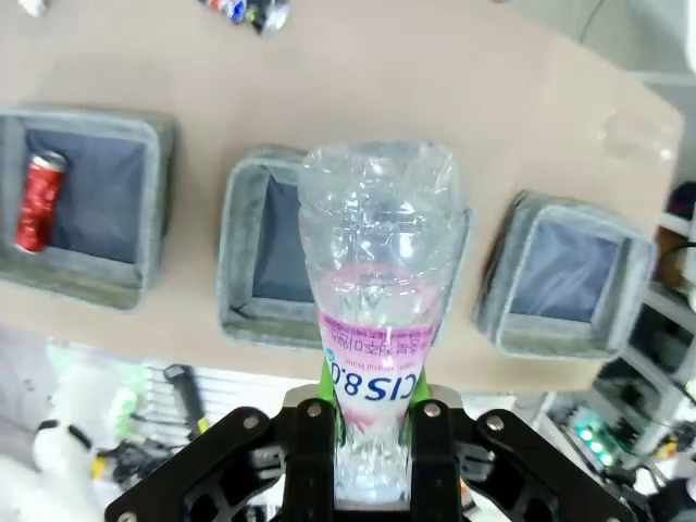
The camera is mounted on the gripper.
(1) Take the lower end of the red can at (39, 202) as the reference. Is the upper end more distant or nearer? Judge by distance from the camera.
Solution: nearer
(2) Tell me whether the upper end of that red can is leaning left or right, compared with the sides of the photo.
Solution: right
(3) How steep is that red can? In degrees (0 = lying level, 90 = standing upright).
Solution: 3 degrees
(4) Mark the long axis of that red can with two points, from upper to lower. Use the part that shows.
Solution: (52, 151) and (29, 253)
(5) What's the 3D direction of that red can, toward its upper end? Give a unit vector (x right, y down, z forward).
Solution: (0.50, -0.82, -0.28)
